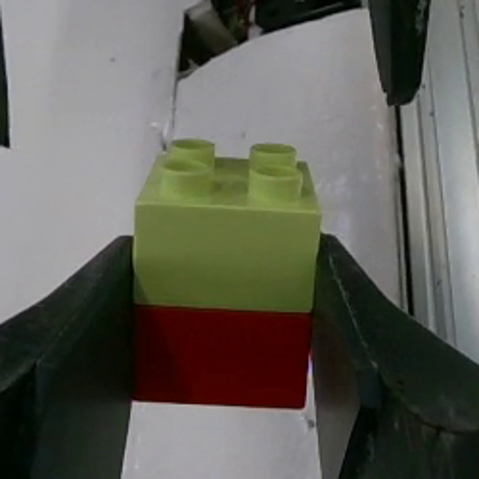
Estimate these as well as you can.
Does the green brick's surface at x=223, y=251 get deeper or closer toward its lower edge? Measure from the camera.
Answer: Deeper
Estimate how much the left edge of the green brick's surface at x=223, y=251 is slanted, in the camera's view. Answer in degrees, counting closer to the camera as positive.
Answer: -3
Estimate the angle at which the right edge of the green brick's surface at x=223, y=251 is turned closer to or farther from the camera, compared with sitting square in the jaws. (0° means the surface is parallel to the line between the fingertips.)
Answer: 0 degrees
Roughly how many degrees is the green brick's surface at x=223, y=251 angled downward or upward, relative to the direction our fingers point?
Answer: 36 degrees upward
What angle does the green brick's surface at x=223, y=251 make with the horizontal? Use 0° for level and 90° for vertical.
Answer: 51 degrees
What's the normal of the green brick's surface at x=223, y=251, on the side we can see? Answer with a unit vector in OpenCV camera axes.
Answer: x=-0.02, y=0.35, z=-0.94
